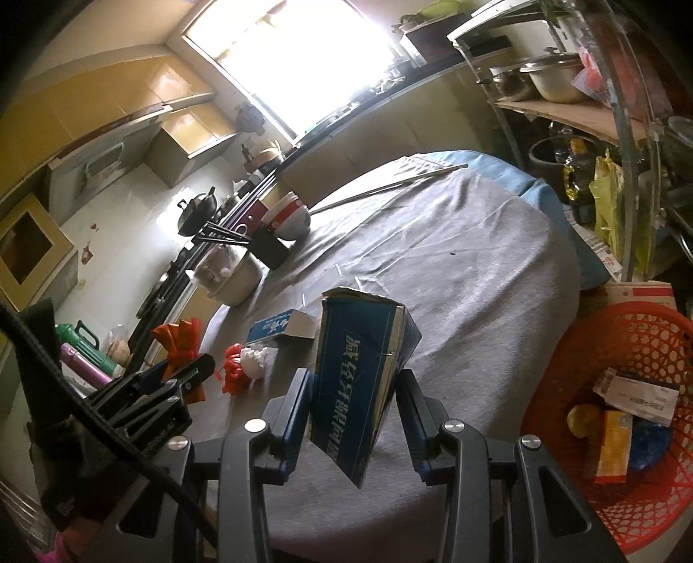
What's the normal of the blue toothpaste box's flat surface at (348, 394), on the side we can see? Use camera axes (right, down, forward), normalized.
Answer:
[-0.59, -0.19, -0.79]
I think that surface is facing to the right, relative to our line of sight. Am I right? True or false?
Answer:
false
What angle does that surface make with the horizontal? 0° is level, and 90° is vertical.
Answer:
31 degrees
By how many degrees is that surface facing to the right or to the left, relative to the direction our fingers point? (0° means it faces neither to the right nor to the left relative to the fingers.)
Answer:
37 degrees left
